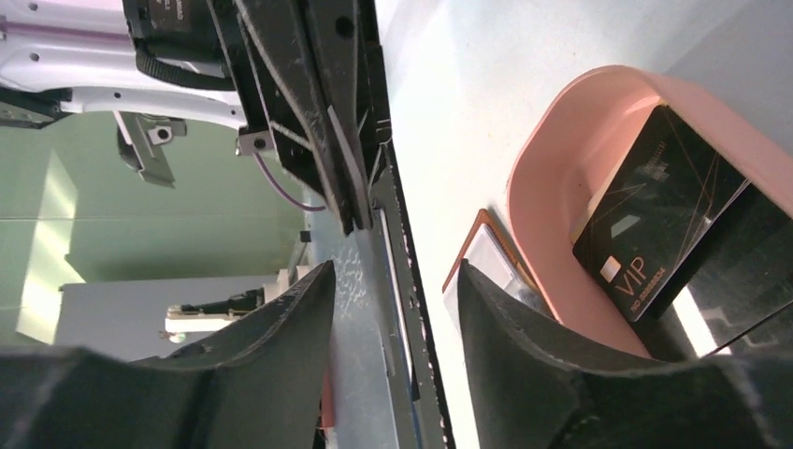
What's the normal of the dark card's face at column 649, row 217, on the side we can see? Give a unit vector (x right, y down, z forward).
(-0.95, -0.08, -0.31)
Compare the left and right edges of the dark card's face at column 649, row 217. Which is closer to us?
Right.
